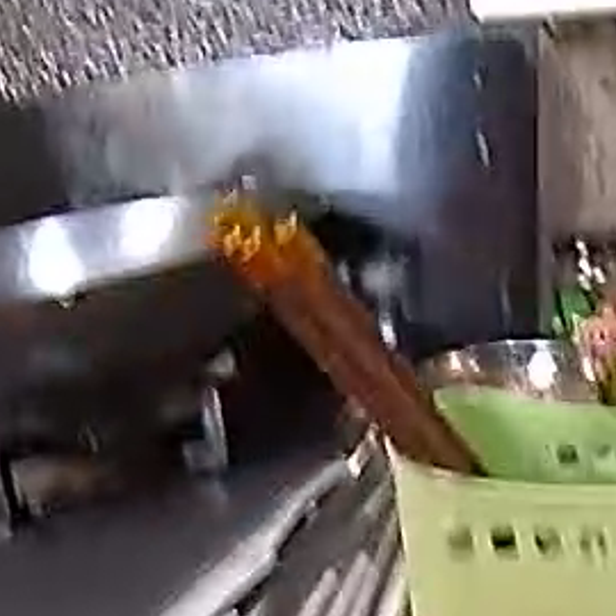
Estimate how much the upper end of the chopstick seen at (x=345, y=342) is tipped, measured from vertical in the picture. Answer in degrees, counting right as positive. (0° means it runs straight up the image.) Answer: -39
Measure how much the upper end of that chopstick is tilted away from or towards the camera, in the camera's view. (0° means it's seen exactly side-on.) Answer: towards by 30 degrees
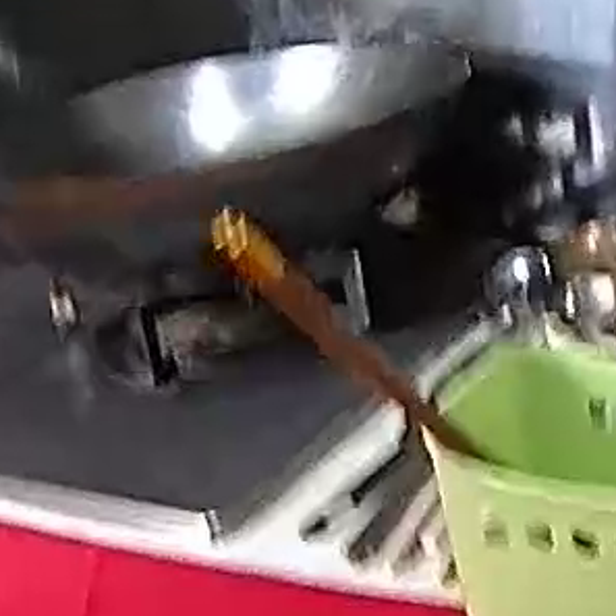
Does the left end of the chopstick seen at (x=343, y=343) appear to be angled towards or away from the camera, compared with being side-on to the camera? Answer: towards
